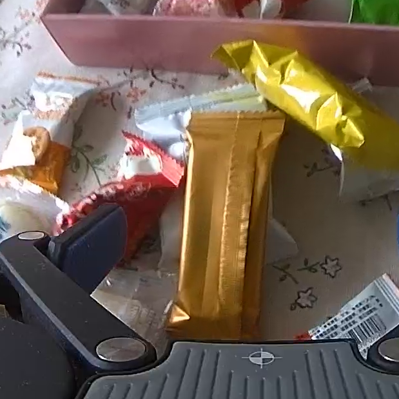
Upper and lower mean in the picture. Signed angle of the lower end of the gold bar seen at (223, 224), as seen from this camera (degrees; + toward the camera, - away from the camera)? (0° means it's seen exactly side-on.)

-3

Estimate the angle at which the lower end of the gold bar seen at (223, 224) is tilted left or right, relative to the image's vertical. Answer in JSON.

{"direction": "left", "degrees": 5}

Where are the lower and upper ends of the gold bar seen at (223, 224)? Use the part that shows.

(212, 343) and (234, 105)

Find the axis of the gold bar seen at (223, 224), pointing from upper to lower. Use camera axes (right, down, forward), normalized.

x=-0.10, y=0.99, z=0.00

